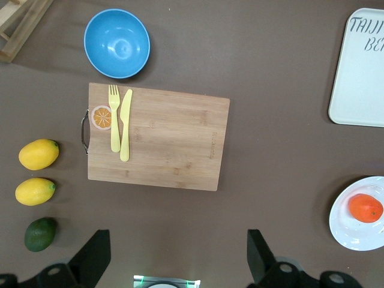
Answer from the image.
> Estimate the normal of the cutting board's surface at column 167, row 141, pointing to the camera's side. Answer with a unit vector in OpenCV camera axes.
x=0.04, y=0.22, z=-0.97
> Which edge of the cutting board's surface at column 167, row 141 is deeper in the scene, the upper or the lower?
Lower.
